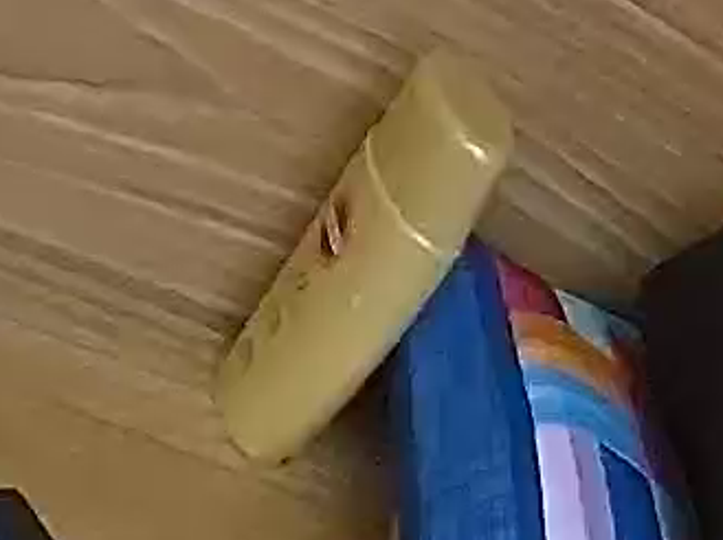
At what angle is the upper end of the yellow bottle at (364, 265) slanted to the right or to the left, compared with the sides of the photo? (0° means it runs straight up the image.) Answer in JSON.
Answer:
{"direction": "right", "degrees": 33}
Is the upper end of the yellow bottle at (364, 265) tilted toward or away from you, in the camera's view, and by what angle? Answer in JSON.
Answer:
{"direction": "toward", "degrees": 29}
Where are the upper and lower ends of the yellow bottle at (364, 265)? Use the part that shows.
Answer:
(481, 74) and (234, 449)
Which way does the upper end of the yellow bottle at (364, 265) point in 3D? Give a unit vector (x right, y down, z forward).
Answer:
x=0.51, y=-0.72, z=-0.47
